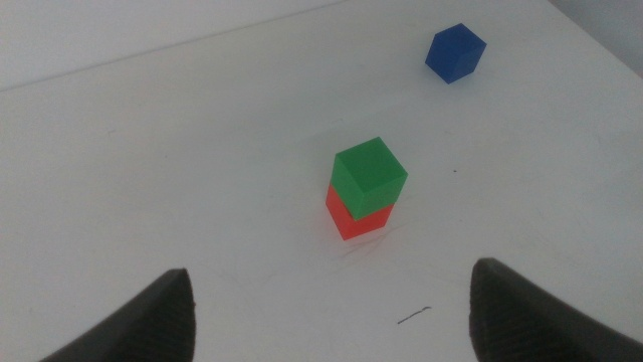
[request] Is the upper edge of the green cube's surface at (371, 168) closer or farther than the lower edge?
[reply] farther
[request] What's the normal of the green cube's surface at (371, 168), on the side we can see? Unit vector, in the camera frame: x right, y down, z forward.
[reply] [0.05, -0.50, -0.86]
